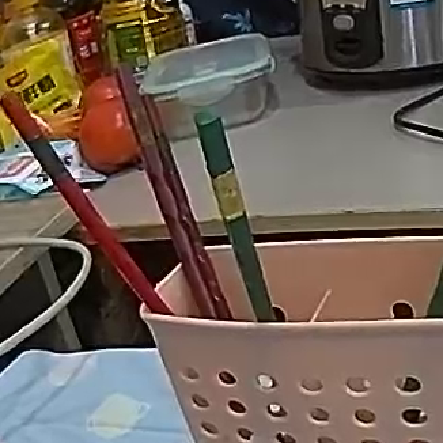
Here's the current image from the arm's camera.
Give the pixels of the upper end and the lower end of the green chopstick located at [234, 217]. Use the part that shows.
[205, 112] and [267, 323]
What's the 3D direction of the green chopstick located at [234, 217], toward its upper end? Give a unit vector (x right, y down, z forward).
x=-0.23, y=-0.67, z=-0.70
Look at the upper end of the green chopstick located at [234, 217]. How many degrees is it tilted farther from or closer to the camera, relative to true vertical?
23° closer to the camera.
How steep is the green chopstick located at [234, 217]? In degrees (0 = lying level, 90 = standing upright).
67°.
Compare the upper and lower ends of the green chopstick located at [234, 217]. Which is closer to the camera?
The upper end.
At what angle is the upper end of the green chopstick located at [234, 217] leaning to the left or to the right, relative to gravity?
2° to the left.
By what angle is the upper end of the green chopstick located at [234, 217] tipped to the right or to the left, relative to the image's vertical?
16° to the left.
